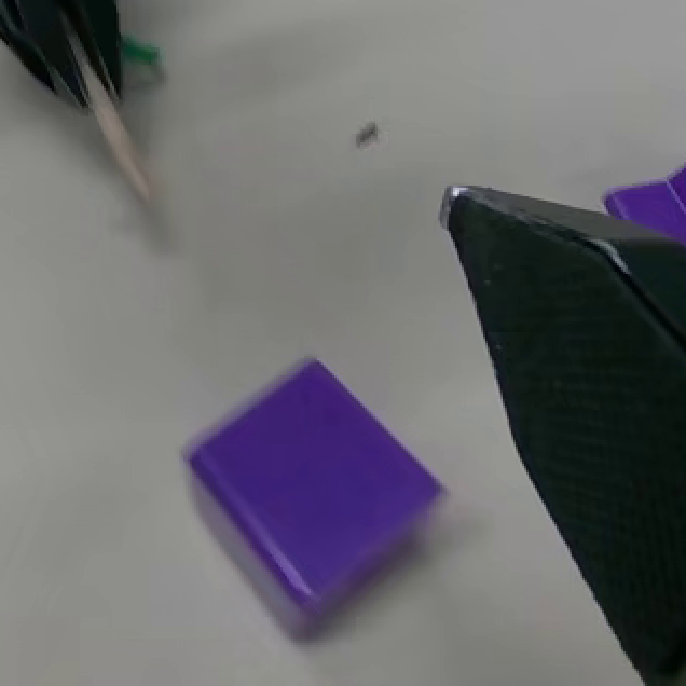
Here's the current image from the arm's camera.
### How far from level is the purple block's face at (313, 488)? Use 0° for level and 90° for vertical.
5 degrees.

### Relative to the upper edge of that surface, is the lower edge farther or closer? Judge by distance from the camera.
Closer.

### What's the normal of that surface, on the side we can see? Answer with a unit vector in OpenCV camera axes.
[0.01, -0.46, -0.89]

